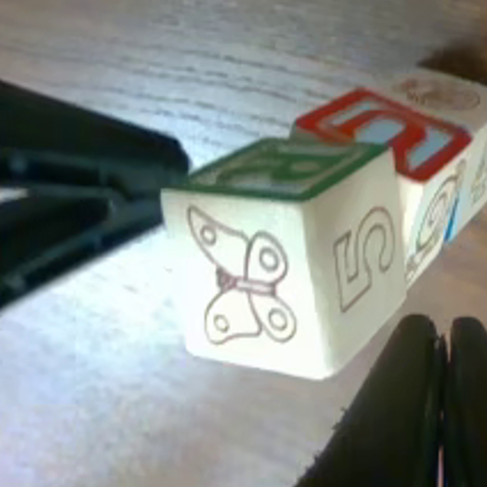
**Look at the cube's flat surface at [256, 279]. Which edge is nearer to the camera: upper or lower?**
the upper edge

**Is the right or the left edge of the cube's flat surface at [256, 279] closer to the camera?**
the right edge

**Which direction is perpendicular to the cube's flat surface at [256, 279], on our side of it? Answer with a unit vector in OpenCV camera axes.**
x=-0.57, y=0.43, z=-0.70

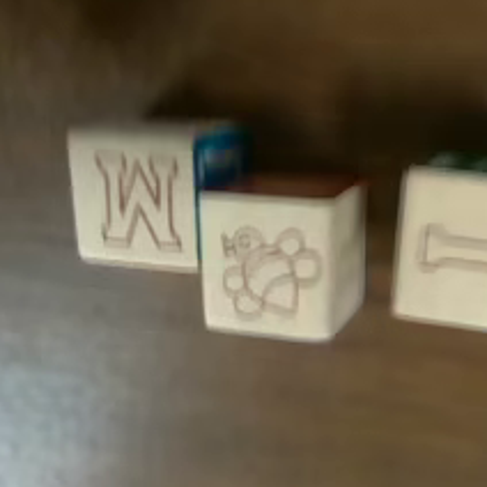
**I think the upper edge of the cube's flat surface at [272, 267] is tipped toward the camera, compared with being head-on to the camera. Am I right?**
yes

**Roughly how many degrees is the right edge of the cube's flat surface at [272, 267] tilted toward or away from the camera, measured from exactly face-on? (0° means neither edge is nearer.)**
toward the camera by 20 degrees

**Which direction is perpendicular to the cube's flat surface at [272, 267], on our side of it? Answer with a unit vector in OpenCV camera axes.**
x=-0.37, y=0.25, z=-0.90

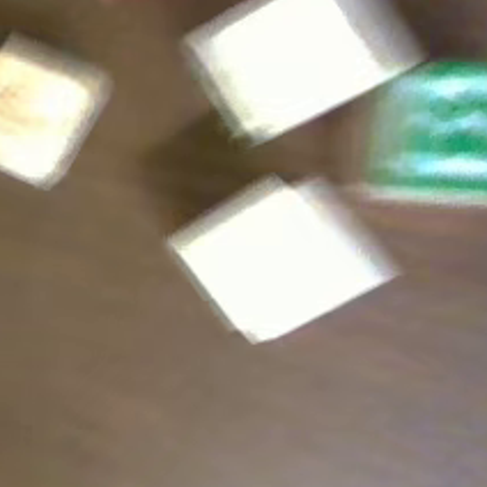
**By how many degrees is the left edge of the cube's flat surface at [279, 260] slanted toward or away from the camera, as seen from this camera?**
toward the camera by 8 degrees

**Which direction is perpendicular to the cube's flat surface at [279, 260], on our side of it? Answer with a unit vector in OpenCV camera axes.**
x=0.11, y=0.05, z=-0.99

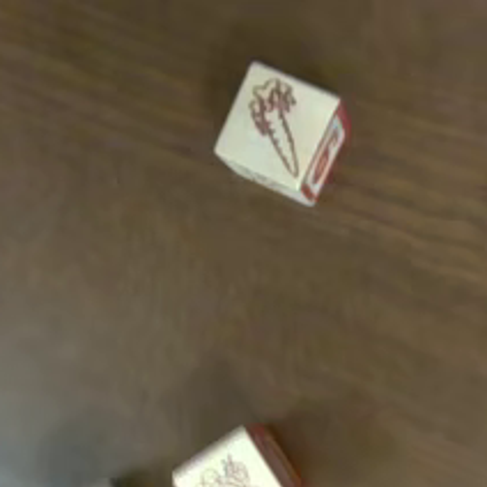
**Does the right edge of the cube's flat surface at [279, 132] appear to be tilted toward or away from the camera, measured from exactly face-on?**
toward the camera

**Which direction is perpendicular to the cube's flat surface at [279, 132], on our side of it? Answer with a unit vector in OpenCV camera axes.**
x=-0.26, y=-0.12, z=-0.96

